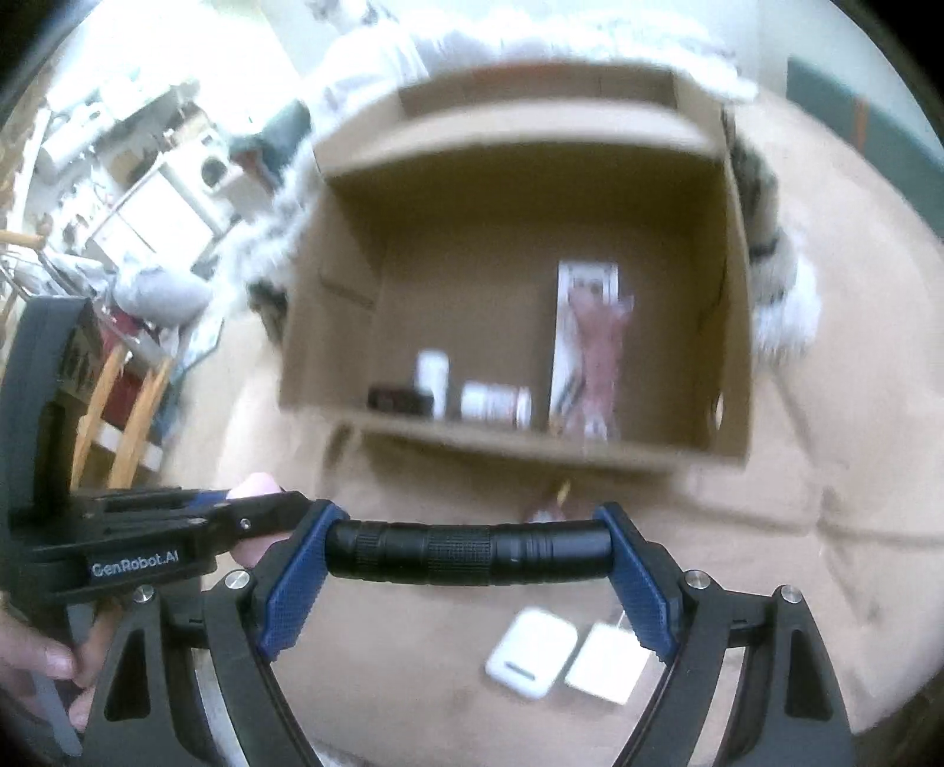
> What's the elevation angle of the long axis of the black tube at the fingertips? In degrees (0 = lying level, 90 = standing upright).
14°
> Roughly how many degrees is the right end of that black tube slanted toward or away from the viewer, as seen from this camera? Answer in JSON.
{"direction": "toward", "degrees": 1}
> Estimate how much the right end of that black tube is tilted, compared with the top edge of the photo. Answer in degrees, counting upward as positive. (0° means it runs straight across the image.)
0
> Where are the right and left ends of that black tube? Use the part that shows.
column 611, row 549 and column 325, row 547
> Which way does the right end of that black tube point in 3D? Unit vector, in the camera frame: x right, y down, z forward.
[1.00, 0.00, -0.01]
